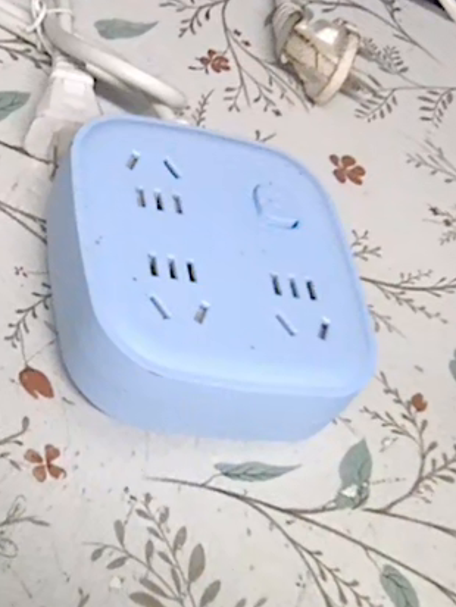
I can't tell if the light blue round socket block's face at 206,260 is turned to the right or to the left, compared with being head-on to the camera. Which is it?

Right

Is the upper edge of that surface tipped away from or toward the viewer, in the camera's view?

Away

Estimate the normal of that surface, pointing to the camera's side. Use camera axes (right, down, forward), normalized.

x=0.45, y=-0.58, z=-0.68

